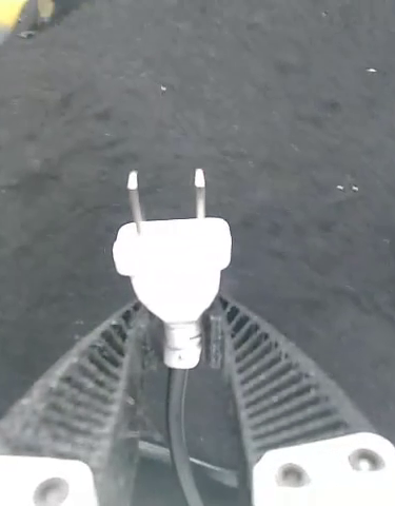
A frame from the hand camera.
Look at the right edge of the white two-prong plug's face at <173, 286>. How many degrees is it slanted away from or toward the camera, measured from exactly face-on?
3° away from the camera

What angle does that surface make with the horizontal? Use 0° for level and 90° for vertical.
38°

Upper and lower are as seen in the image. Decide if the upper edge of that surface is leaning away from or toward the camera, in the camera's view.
toward the camera

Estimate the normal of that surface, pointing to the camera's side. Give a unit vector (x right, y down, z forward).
[0.09, 0.40, -0.91]

